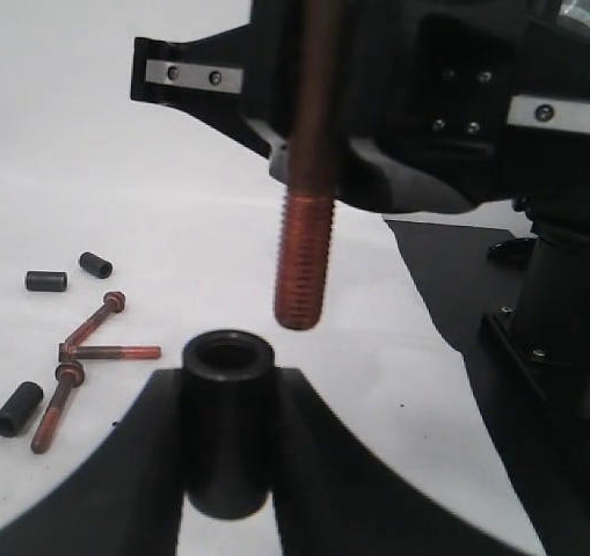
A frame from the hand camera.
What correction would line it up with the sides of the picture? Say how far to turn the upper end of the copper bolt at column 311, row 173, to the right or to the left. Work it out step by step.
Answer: Ends: upper column 326, row 0; lower column 298, row 330
Result: turn it to the left by 5 degrees
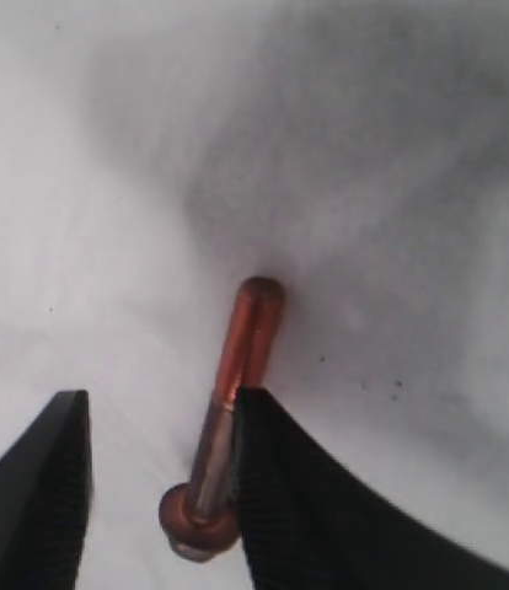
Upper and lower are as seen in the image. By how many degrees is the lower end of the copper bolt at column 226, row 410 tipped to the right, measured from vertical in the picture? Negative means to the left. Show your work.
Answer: Ends: lower column 187, row 558; upper column 262, row 277
Result: -15
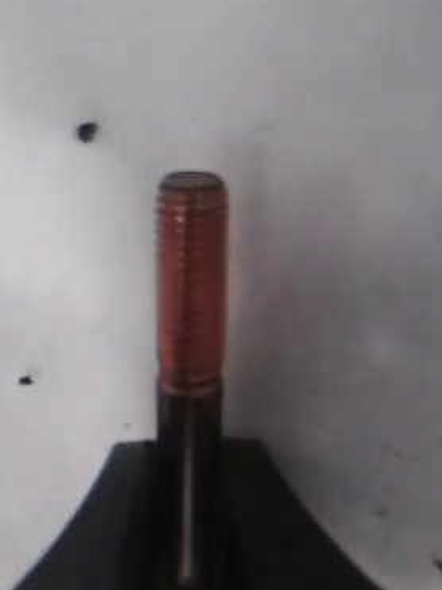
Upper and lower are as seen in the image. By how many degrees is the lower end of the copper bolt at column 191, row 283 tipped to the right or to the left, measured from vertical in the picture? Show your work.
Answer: Ends: lower column 191, row 395; upper column 191, row 172
Result: 0 degrees
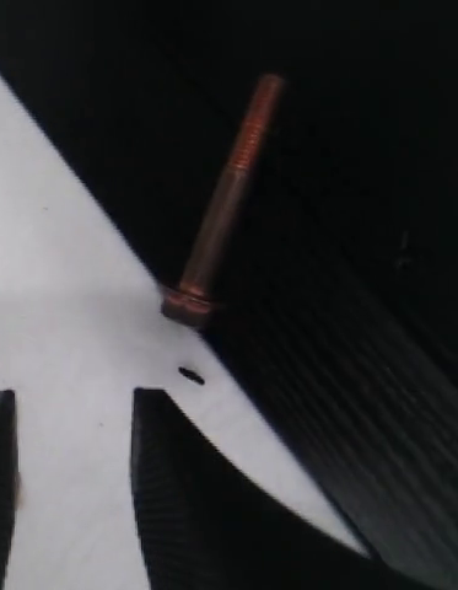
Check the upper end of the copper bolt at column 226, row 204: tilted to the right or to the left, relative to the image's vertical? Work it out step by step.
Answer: Ends: upper column 275, row 74; lower column 181, row 323
Result: to the right
